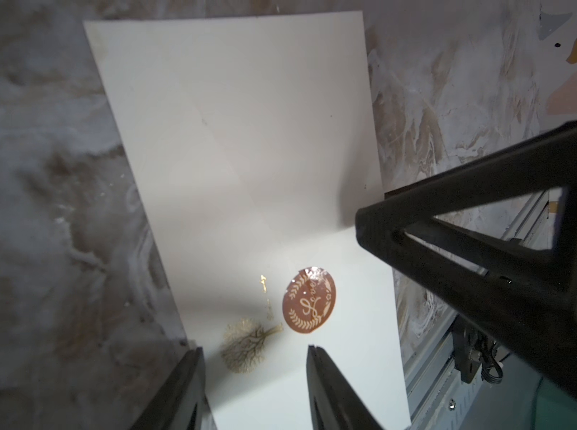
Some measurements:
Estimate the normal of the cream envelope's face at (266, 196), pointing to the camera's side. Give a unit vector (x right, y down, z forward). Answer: [0.62, 0.05, -0.78]
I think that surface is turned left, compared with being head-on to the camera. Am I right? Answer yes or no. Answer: no
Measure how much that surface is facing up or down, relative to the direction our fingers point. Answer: up by 22°
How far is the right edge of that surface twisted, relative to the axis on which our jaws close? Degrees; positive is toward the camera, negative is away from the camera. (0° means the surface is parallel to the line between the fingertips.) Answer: -31
